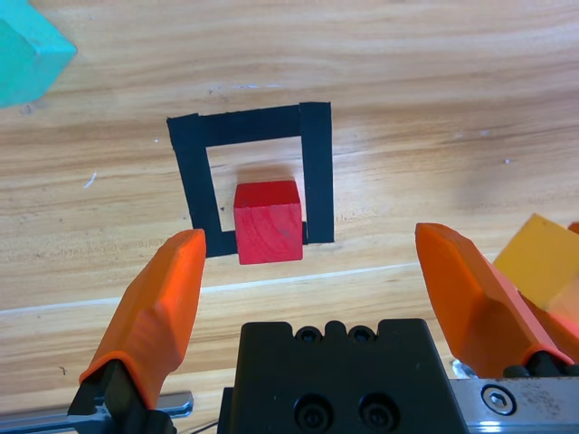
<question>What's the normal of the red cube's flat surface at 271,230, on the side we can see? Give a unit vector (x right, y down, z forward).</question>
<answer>x=0.10, y=0.42, z=-0.90</answer>
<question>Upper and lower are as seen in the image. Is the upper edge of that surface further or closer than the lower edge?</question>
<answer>closer</answer>
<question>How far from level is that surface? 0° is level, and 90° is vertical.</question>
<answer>1 degree</answer>
